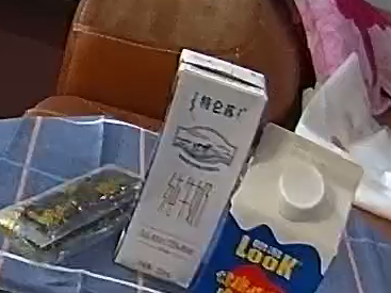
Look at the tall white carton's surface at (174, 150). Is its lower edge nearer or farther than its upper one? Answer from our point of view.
farther
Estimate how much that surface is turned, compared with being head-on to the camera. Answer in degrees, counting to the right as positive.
-6
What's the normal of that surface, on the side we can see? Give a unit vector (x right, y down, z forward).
(-0.07, 0.39, -0.92)
